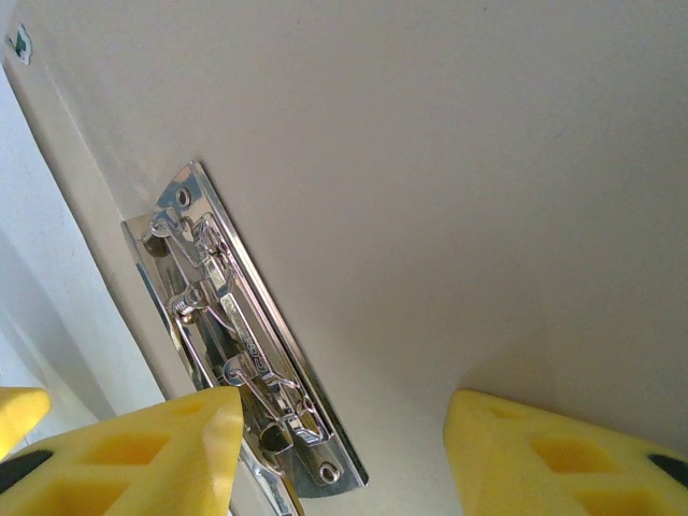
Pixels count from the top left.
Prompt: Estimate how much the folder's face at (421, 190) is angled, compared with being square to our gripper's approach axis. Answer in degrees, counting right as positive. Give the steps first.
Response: Normal (right, down, forward): x=-0.57, y=0.22, z=-0.79
Fingers: x=0.01, y=-0.45, z=0.89
Result: -35

